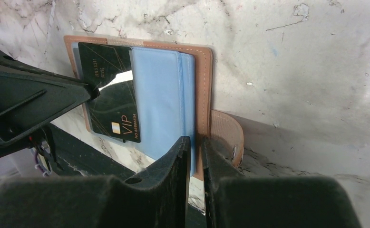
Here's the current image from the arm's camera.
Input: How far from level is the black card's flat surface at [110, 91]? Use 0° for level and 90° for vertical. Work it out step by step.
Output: Normal (right, down, forward): [-0.52, 0.35, -0.78]
Up: [-0.61, 0.34, -0.71]
Result: 7 deg
